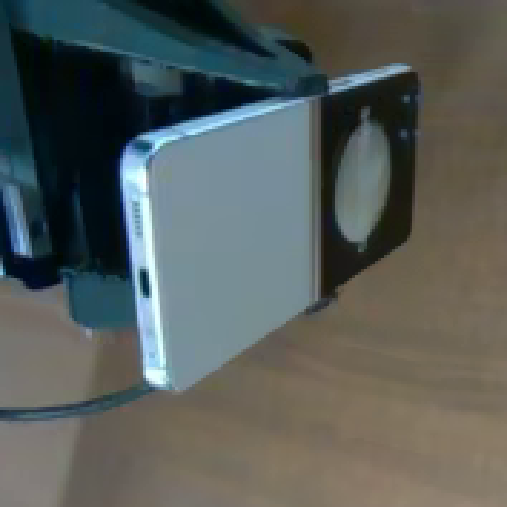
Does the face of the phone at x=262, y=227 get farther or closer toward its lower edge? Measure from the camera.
Farther.
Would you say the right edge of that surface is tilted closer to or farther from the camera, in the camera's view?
Farther.
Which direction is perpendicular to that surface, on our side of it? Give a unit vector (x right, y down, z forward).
x=0.84, y=0.16, z=-0.52
